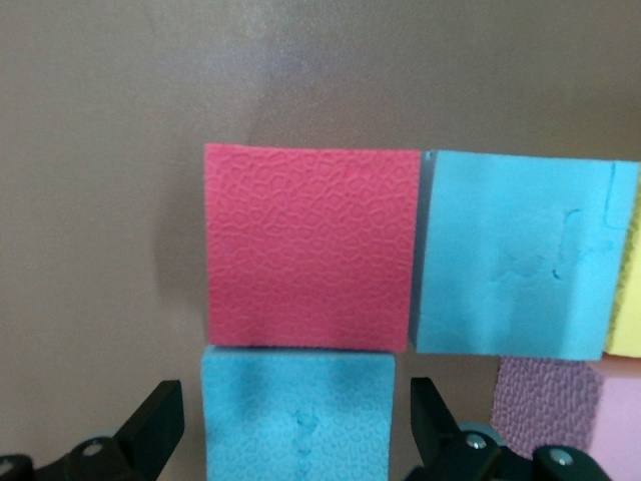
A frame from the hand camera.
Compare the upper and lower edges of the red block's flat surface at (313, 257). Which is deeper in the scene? lower
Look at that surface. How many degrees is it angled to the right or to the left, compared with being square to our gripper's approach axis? 0 degrees
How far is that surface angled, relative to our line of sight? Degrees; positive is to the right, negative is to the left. 0
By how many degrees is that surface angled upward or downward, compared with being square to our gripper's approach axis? 4 degrees down
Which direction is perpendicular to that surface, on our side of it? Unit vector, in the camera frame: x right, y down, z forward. x=0.01, y=0.18, z=-0.98
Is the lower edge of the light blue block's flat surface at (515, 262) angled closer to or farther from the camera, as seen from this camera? farther
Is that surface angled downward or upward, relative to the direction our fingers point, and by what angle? 4 degrees down
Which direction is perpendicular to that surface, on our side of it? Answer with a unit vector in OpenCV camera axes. x=0.01, y=0.18, z=-0.98
